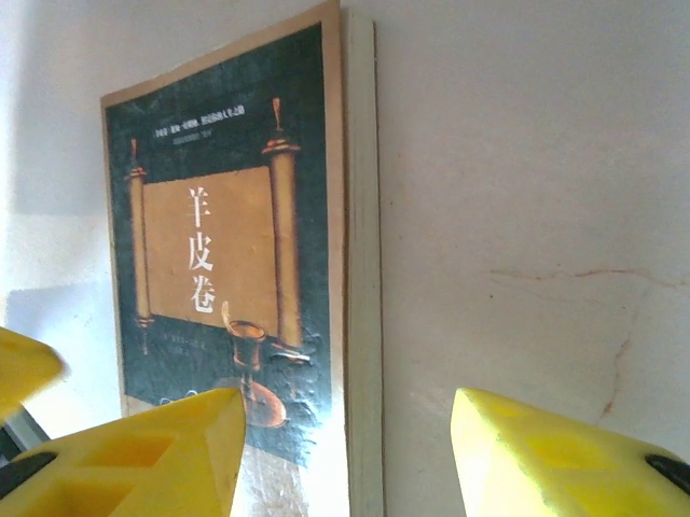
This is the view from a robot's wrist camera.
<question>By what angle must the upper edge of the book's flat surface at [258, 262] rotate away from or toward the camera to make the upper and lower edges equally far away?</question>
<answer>Turn it away from the camera by 7 degrees.</answer>
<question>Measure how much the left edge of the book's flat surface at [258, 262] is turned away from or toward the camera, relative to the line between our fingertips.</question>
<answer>Away by 35 degrees.</answer>
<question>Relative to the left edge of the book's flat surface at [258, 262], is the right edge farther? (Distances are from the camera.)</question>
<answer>Nope.</answer>
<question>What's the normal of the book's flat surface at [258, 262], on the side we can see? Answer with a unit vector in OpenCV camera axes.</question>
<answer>[-0.58, 0.08, -0.81]</answer>
